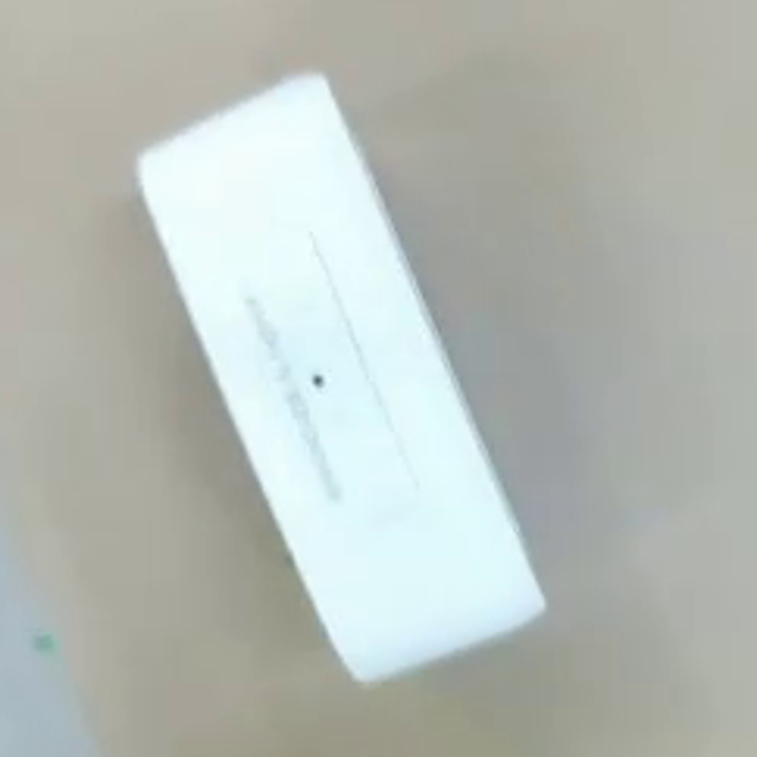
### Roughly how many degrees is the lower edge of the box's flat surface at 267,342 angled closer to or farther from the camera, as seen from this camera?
closer to the camera by 3°

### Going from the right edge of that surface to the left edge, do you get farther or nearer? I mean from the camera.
farther

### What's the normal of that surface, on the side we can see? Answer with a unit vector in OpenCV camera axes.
[-0.07, -0.02, -1.00]

